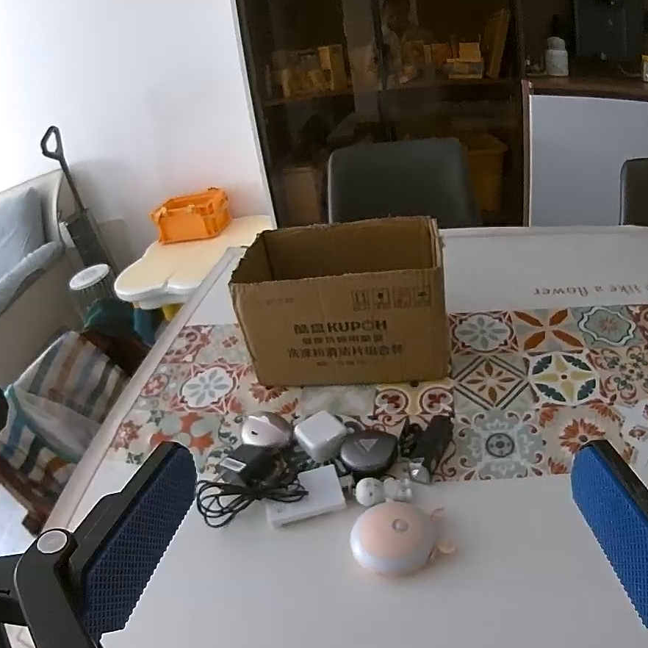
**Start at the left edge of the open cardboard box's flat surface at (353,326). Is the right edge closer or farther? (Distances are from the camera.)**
closer

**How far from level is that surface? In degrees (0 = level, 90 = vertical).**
90 degrees

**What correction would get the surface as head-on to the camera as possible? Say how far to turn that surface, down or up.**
turn it up by 37 degrees

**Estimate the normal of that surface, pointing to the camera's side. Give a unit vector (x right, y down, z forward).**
(-0.19, 0.58, -0.79)

